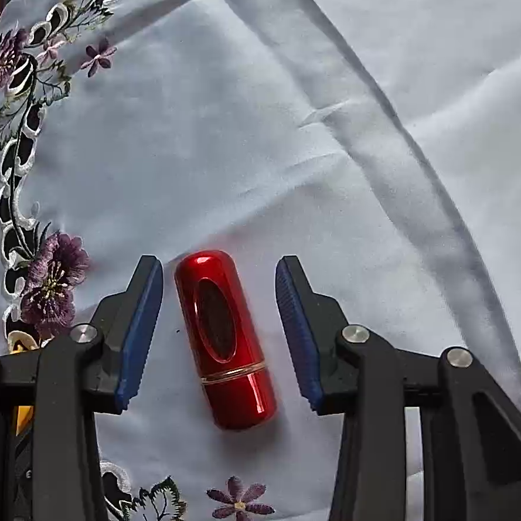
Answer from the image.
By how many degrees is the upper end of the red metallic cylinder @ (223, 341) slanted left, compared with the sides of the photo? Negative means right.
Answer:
16
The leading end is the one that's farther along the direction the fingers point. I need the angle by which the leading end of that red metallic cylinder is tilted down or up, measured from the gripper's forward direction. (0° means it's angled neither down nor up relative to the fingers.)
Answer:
up by 46 degrees
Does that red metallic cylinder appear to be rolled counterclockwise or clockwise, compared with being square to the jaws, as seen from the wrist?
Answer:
counterclockwise
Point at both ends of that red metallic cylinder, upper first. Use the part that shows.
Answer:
(198, 252) and (248, 428)
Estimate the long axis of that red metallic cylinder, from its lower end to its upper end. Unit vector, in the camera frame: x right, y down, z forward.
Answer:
[-0.30, -0.93, 0.21]
